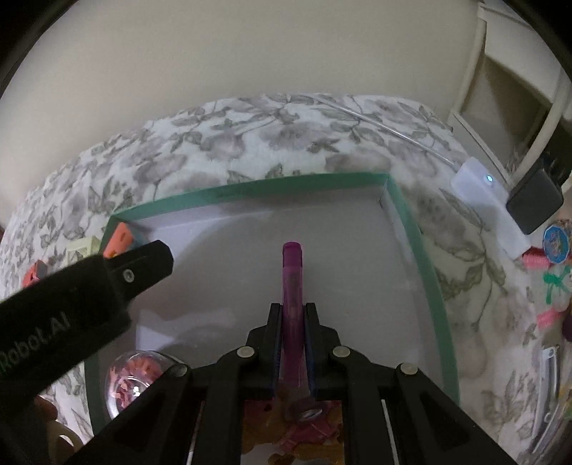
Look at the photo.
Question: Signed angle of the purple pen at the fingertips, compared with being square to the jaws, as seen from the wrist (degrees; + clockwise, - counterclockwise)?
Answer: 0

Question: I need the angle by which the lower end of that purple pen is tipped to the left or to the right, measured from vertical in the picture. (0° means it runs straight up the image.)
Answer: 0°

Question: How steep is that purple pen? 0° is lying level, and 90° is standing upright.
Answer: 2°

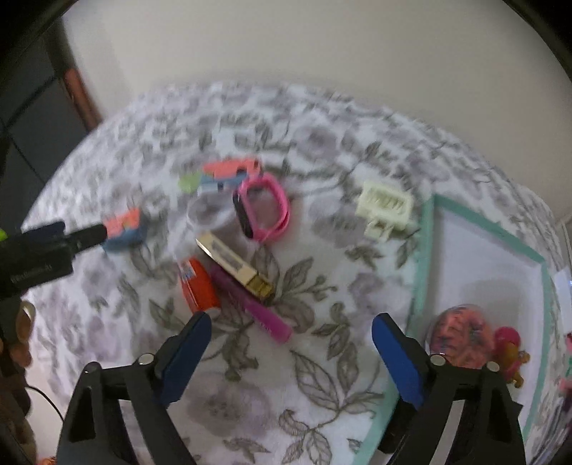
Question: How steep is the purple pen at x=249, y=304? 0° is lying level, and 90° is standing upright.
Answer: 4°

